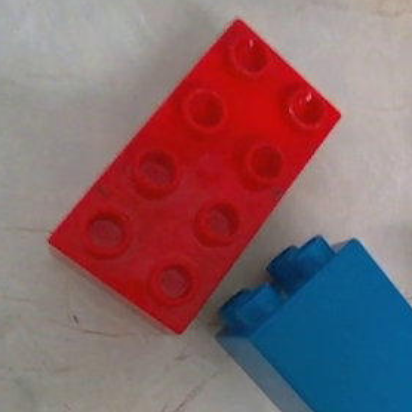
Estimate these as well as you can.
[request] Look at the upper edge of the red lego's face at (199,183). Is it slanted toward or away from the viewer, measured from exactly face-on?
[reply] away
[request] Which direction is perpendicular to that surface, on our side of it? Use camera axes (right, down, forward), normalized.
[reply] [0.19, -0.19, -0.96]
